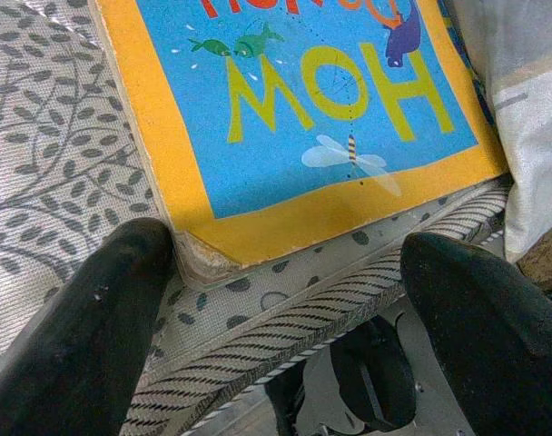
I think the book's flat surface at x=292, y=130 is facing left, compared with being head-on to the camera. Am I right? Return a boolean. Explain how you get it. Normal (right, down, forward): [0.42, -0.21, -0.88]
Result: False
